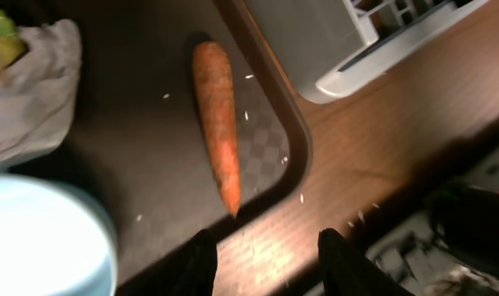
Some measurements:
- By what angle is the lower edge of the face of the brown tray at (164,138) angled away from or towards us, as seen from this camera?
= 2° away
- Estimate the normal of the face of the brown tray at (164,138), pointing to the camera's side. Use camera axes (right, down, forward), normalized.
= [0.18, 0.07, -0.98]
